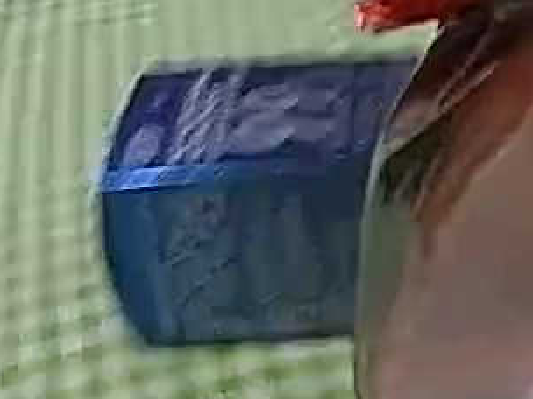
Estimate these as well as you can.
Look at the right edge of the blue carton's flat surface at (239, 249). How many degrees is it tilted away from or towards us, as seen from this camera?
10 deg towards us
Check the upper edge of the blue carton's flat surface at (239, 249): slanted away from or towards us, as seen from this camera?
Towards us
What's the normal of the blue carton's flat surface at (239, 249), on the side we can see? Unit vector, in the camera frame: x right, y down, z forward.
(-0.12, 0.60, -0.79)
